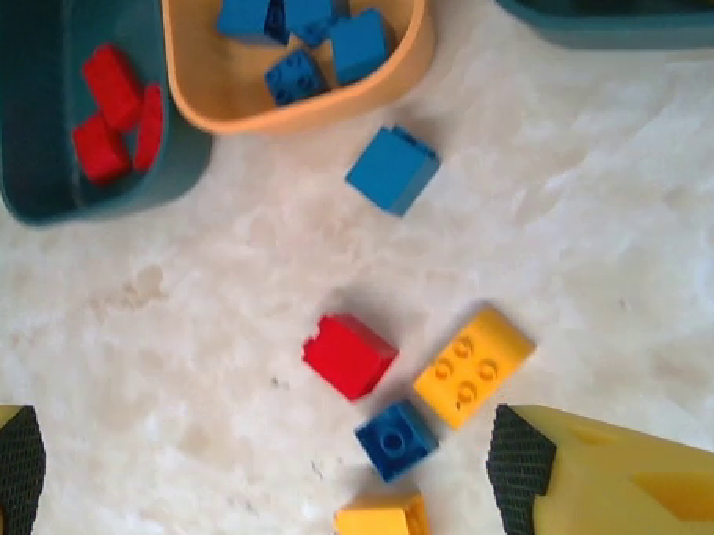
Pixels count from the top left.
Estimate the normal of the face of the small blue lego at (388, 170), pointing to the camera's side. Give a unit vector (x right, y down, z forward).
(-0.35, -0.06, -0.94)

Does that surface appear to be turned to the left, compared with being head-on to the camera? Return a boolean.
True

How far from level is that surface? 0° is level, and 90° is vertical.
2 degrees.

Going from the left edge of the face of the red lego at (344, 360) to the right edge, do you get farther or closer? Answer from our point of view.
Closer.

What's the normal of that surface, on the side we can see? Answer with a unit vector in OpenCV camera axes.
(-0.37, -0.03, -0.93)

